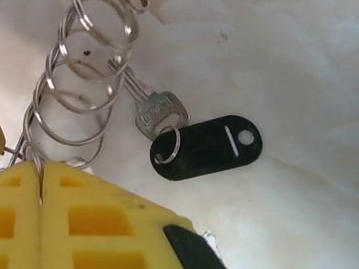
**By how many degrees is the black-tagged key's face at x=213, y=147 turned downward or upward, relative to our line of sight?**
6 degrees upward

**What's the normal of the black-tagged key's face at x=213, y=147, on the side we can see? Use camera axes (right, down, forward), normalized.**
x=-0.13, y=-0.13, z=-0.98

